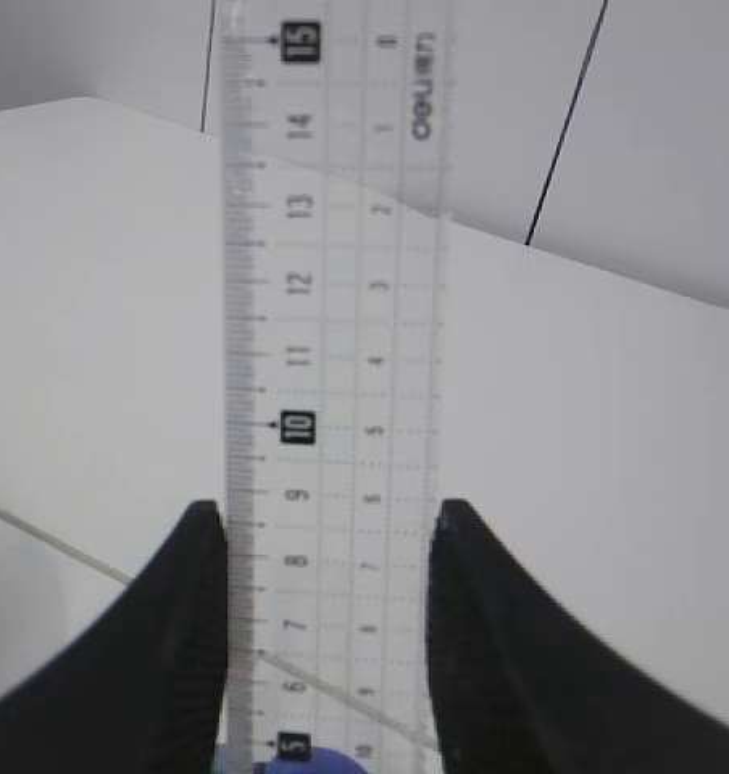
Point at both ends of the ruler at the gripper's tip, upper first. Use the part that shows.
[328, 0] and [330, 773]

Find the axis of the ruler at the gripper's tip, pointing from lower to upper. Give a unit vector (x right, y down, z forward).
x=0.01, y=-0.98, z=-0.22

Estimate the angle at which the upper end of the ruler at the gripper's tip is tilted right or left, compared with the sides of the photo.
0°

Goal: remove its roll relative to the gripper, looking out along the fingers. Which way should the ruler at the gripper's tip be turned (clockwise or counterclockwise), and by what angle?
0°

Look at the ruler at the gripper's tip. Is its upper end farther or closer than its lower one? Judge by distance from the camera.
closer

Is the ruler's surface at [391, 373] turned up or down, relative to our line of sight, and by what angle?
12° down

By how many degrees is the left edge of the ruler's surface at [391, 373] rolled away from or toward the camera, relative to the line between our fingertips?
3° away

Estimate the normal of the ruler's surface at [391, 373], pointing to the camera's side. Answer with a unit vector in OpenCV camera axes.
x=0.02, y=0.22, z=-0.98

